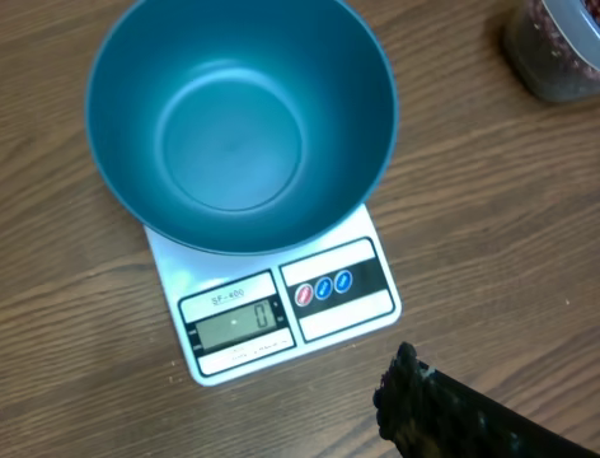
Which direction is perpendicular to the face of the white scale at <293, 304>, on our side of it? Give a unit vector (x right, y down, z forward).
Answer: [0.26, -0.09, -0.96]
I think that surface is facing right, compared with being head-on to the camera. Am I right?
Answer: yes
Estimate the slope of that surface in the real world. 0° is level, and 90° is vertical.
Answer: 7°
